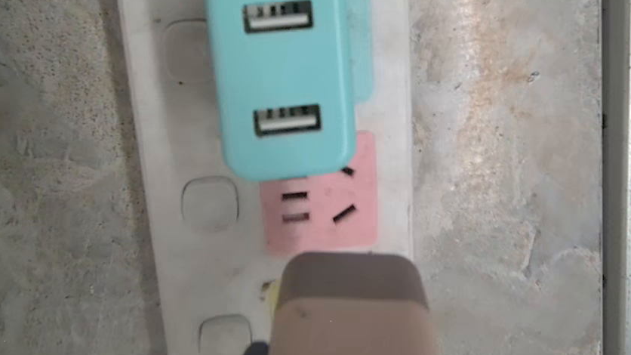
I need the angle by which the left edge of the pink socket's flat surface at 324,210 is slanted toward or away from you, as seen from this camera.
6 degrees toward
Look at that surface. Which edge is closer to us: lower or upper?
upper
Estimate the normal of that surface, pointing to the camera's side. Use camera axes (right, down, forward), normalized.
(0.07, 0.40, -0.91)
